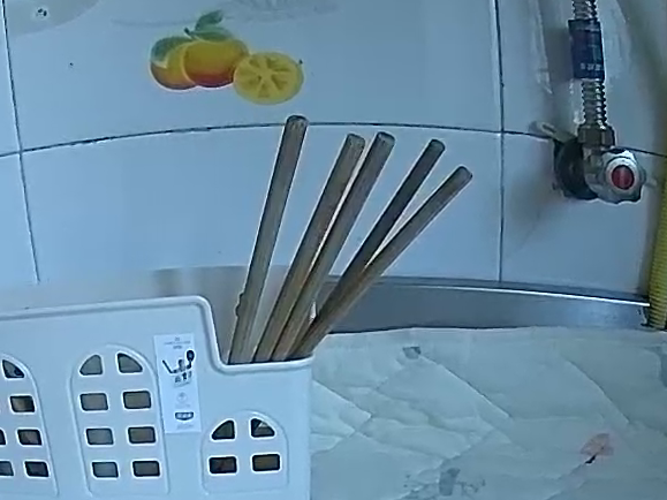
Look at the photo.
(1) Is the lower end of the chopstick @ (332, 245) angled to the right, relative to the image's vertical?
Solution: No
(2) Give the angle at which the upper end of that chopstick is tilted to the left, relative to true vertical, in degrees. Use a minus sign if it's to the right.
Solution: -24
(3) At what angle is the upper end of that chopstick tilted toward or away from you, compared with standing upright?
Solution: Toward me by 27°
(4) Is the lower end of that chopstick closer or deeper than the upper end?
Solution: Deeper
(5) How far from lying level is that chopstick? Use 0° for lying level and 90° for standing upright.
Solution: 56°
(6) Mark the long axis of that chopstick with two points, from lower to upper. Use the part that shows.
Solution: (277, 359) and (387, 133)
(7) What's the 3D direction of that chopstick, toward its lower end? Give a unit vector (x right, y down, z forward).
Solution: [-0.36, 0.75, 0.56]
